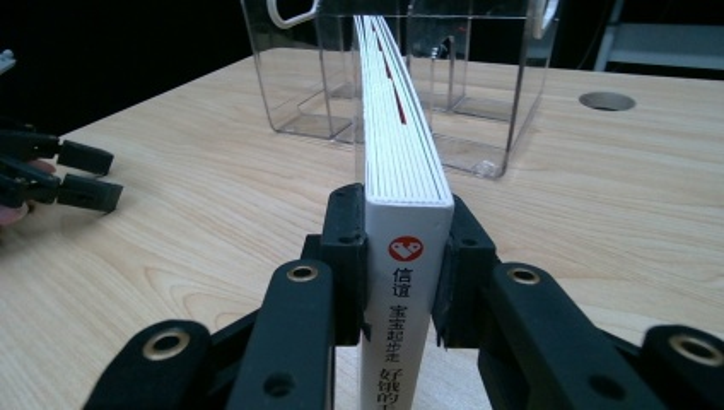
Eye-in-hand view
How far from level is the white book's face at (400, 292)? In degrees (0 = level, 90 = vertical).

84 degrees

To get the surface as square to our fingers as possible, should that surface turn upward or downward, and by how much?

turn it upward by 13 degrees

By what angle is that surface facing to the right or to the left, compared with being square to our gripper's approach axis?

0 degrees

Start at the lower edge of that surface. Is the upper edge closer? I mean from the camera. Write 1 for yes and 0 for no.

1

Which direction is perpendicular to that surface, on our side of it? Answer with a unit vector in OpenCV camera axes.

(0.01, 0.52, -0.86)

